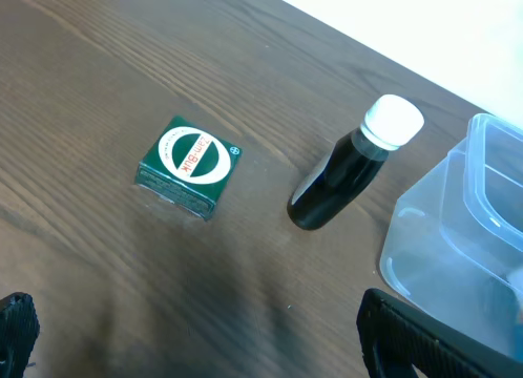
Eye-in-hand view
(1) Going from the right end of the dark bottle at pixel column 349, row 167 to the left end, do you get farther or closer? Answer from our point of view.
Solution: farther
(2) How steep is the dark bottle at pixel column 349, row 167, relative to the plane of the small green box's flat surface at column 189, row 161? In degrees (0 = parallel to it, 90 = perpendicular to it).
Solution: 85°
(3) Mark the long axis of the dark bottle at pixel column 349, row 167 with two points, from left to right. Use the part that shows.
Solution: column 294, row 222 and column 413, row 105
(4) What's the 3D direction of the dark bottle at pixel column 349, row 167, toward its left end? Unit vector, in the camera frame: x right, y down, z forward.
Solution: (-0.46, 0.60, 0.65)
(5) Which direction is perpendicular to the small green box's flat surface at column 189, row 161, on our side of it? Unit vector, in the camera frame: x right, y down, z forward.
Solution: (0.41, -0.57, -0.71)
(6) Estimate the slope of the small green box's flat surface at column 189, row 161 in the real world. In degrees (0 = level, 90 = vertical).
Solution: 1°
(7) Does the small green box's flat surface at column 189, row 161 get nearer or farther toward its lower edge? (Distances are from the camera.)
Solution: nearer
